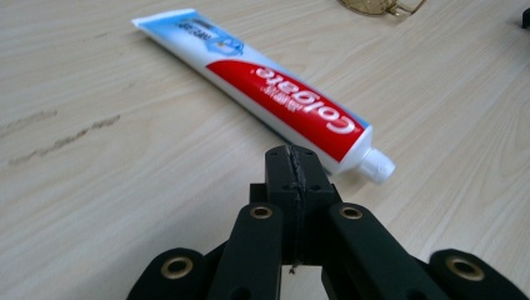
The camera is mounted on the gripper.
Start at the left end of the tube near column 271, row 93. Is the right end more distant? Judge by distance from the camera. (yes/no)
No.
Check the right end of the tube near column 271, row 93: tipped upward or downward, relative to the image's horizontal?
Down.
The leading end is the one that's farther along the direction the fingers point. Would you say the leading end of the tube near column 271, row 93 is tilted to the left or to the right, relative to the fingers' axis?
Left.
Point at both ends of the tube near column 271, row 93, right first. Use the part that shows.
column 388, row 177 and column 141, row 1
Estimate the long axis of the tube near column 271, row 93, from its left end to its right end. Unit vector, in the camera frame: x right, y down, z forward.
x=0.74, y=0.60, z=-0.31
